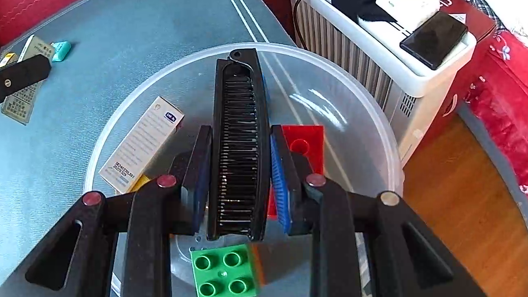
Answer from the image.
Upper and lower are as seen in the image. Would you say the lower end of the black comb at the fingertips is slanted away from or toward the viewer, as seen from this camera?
Toward the viewer

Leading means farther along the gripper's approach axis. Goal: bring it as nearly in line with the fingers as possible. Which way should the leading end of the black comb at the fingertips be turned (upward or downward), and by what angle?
Turn it downward by 38°

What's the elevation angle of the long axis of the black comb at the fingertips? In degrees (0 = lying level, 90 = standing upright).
6°

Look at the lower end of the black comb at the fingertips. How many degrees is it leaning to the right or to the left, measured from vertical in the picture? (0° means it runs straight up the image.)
To the left by 2°

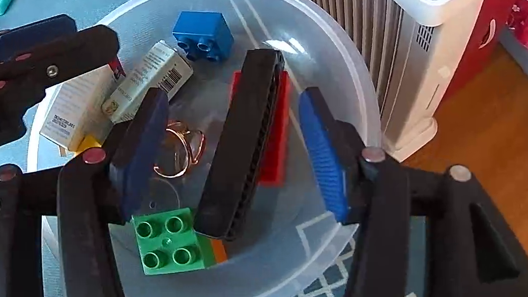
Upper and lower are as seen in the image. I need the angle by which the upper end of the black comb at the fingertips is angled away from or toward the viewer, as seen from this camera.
Away from the viewer by 25°

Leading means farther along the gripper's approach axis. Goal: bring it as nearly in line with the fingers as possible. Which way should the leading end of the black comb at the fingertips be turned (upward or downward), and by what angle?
Turn it downward by 29°

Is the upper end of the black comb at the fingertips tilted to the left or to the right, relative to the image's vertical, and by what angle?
To the right by 15°

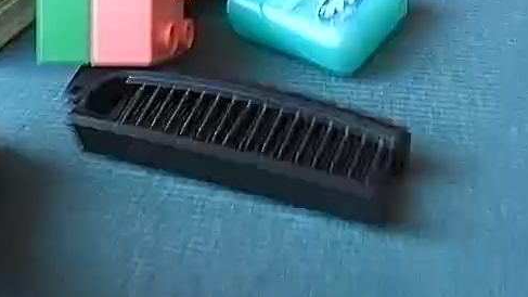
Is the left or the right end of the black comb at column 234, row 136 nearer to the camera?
The right end

